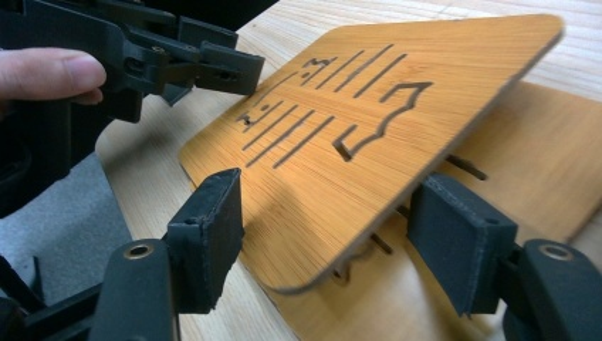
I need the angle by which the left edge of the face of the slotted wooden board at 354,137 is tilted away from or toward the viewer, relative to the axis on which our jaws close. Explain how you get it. Normal (right, down, forward): x=-0.45, y=-0.67, z=-0.58
Line between the fingertips: x=1.00, y=0.01, z=0.01
Result: 27 degrees away from the viewer
